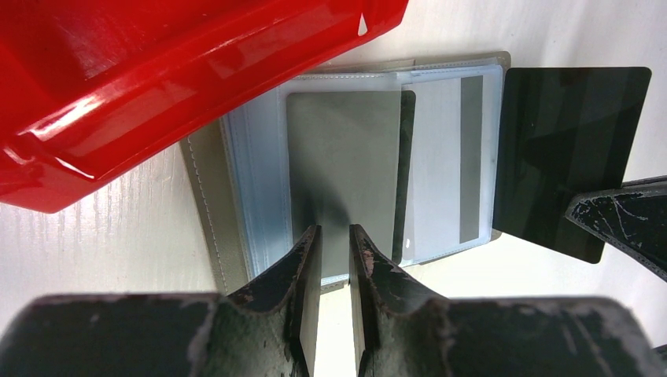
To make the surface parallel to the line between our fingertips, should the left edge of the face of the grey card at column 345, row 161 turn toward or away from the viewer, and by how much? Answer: Turn it 21° away from the viewer.
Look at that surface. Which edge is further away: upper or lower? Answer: Lower.
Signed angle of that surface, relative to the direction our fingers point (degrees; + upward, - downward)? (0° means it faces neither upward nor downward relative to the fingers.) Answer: 33
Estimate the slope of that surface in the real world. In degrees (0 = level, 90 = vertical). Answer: 2°.
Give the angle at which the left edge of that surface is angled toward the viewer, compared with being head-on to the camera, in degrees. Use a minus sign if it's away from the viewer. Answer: 23
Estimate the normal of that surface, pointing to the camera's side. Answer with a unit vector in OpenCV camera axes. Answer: (0.35, 0.28, -0.89)
